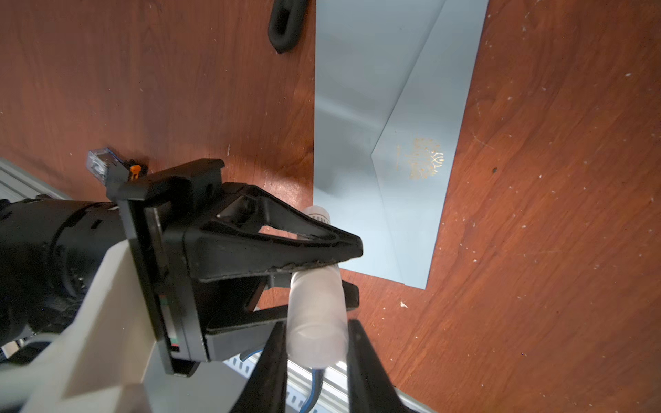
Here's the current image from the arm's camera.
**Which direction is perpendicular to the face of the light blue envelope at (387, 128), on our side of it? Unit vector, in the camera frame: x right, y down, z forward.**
[-0.29, 0.34, -0.90]

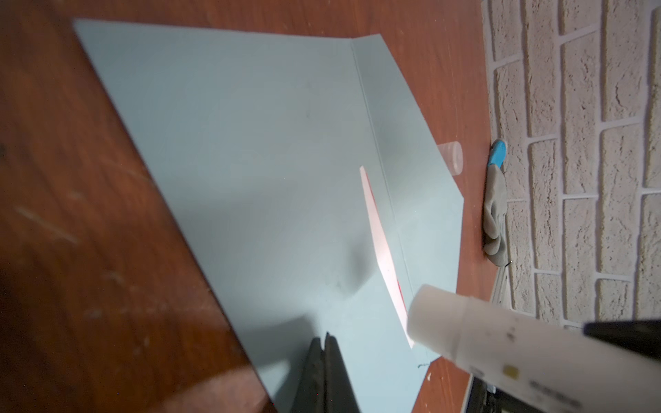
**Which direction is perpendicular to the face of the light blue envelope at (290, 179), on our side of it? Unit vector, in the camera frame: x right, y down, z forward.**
[0.73, -0.05, -0.68]

